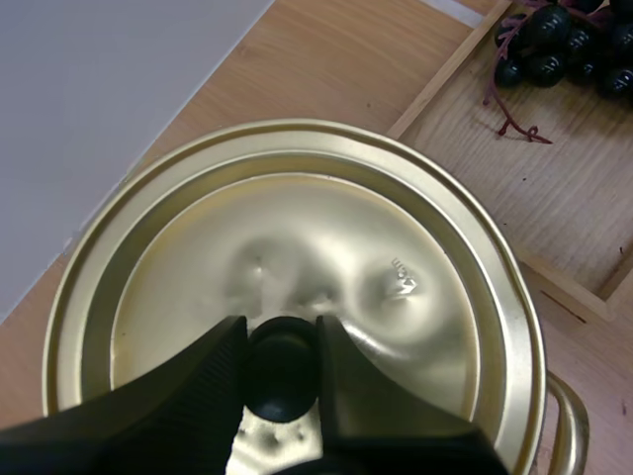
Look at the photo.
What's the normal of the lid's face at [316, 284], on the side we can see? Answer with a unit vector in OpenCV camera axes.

[-0.08, -0.06, -0.99]

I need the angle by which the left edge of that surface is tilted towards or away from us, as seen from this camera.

Away by 5°.

